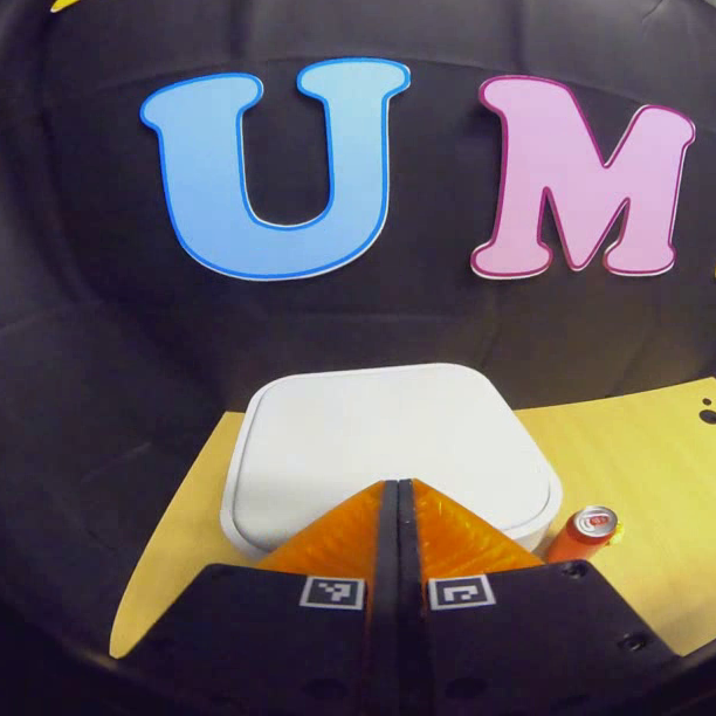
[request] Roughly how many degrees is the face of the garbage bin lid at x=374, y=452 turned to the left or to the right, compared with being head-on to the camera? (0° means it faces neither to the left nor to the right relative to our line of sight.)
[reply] Left by 5°.
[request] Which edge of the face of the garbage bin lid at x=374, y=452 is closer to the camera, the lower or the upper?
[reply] Lower.
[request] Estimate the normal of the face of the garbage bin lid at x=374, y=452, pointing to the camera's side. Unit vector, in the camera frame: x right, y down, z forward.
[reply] x=-0.08, y=-0.88, z=-0.47
